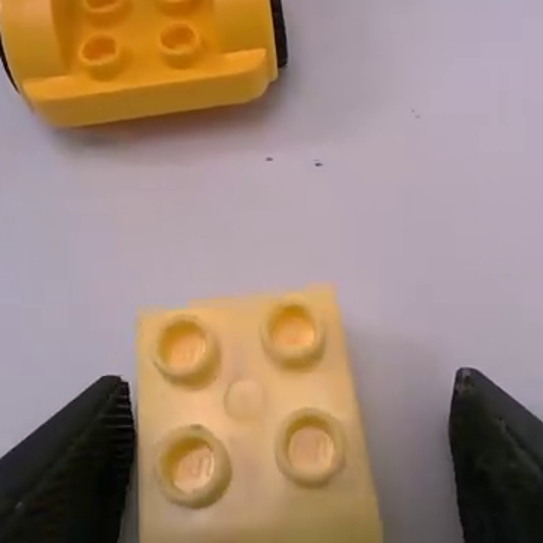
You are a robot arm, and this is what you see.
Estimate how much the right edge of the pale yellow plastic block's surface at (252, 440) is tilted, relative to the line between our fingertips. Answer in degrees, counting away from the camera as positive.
0

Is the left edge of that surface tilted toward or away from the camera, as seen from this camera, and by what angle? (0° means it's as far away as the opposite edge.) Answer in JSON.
{"direction": "away", "degrees": 4}

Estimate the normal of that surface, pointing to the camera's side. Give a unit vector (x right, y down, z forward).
[-0.04, -0.39, -0.92]

